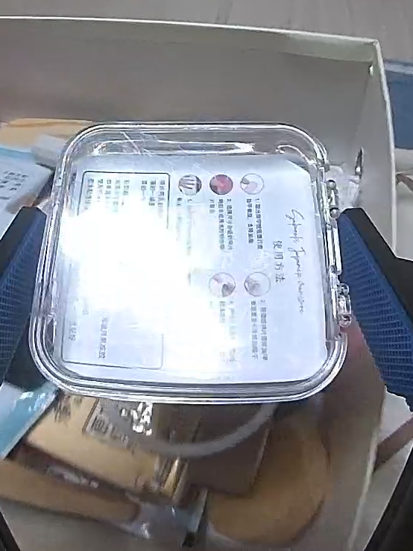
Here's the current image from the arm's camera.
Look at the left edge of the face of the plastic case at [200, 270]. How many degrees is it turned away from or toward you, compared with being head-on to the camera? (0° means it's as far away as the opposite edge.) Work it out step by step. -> Normal (right, down, forward): x=-0.01, y=-0.20, z=-0.98
Result: away by 2 degrees
